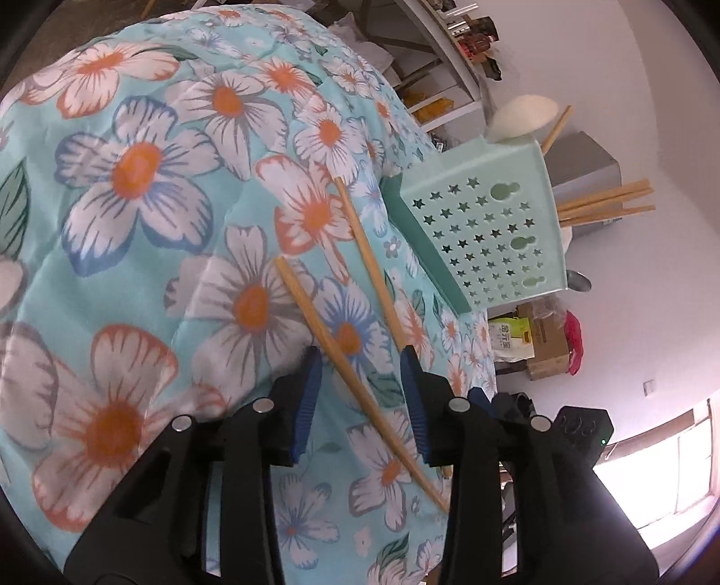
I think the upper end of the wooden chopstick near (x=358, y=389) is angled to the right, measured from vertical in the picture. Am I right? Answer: No.
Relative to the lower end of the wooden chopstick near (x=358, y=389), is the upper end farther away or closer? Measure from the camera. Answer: Closer.
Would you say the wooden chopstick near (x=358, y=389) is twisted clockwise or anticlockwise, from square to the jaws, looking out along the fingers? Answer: Anticlockwise.
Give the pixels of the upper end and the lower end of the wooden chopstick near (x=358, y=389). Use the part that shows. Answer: (x=278, y=256) and (x=447, y=513)
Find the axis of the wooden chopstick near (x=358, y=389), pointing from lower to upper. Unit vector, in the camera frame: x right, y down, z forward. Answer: x=-0.45, y=-0.86, z=-0.25
